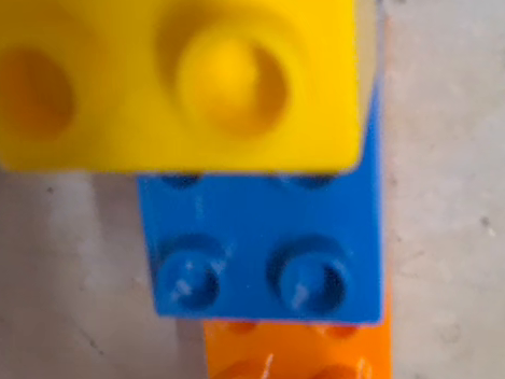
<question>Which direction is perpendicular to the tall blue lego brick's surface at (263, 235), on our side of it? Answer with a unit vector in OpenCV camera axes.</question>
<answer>[-0.21, 0.40, -0.89]</answer>
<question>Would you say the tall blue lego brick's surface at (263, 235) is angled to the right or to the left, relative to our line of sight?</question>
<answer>left</answer>
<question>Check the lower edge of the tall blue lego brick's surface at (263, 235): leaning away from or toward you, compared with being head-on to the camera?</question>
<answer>away</answer>
